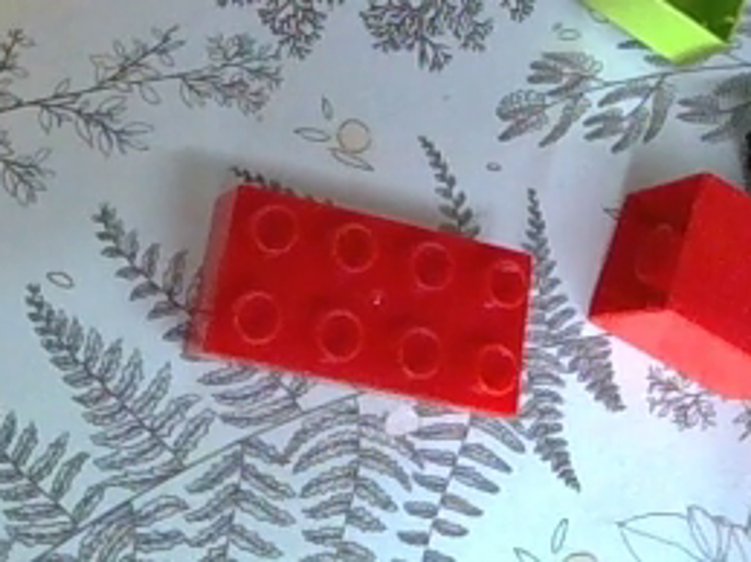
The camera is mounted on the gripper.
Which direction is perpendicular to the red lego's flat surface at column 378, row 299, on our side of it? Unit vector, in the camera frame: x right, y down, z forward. [0.33, -0.05, -0.94]
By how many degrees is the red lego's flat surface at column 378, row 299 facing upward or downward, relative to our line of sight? 2° up
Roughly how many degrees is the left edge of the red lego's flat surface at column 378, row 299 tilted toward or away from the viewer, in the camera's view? 19° toward
